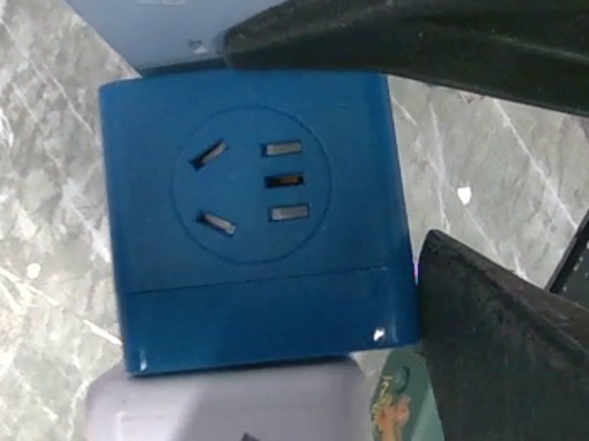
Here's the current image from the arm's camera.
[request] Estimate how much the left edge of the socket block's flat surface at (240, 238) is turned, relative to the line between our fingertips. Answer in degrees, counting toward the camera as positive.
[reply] -5
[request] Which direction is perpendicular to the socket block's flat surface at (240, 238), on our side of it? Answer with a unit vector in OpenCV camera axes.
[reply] (0.01, -0.01, -1.00)
